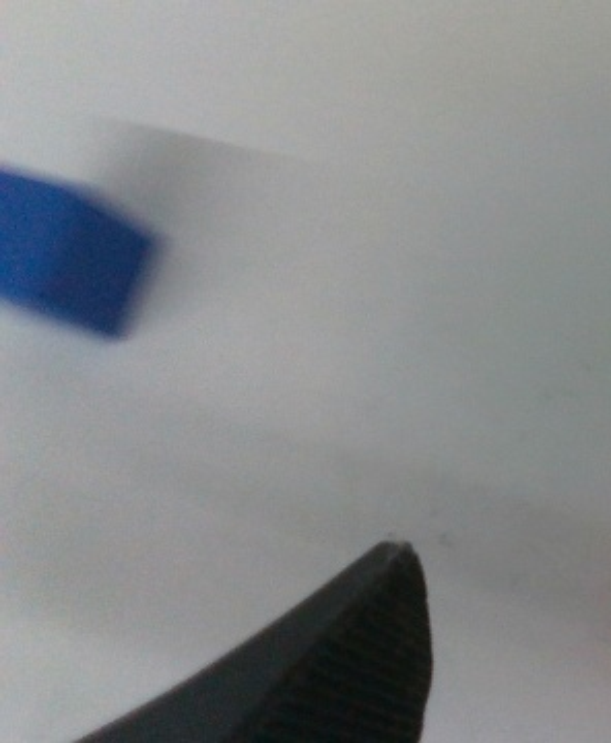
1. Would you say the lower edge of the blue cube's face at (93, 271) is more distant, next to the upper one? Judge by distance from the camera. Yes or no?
yes
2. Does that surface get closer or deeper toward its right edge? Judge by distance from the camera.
deeper
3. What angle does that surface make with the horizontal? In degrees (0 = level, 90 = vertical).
85 deg
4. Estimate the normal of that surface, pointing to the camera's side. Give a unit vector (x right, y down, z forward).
x=0.89, y=0.23, z=-0.40
